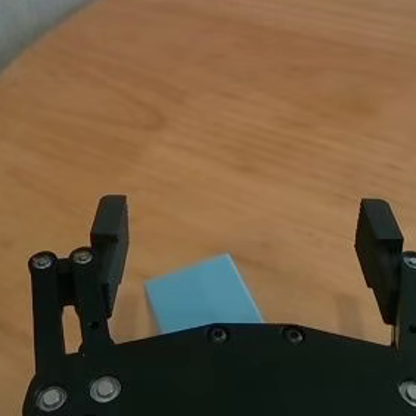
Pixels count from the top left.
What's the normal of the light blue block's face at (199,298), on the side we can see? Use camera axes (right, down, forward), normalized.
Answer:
[-0.04, -0.66, -0.75]
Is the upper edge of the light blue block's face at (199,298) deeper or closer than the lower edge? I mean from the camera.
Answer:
Deeper.
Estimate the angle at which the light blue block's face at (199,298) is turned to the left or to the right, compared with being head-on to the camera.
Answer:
3° to the left.
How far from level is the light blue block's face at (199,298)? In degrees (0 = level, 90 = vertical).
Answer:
0°.
